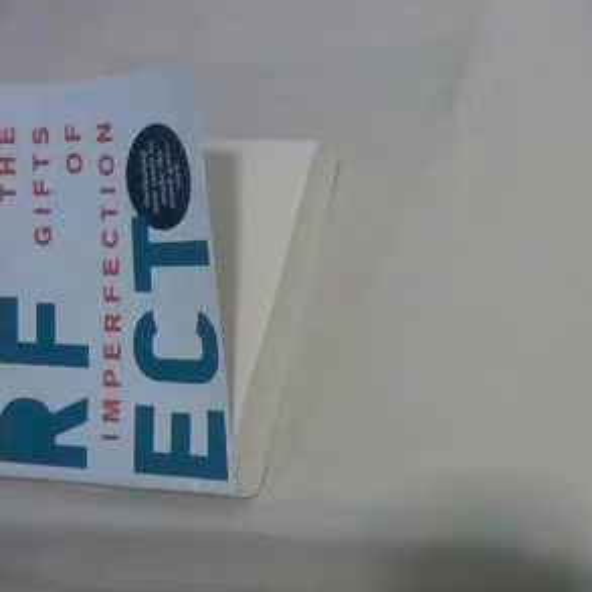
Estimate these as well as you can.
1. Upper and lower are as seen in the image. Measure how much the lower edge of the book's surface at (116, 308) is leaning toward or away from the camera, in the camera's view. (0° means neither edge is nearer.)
6 deg toward the camera
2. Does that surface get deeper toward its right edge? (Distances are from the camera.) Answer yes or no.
No
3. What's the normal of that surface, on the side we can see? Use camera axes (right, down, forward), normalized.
x=-0.58, y=-0.10, z=-0.80
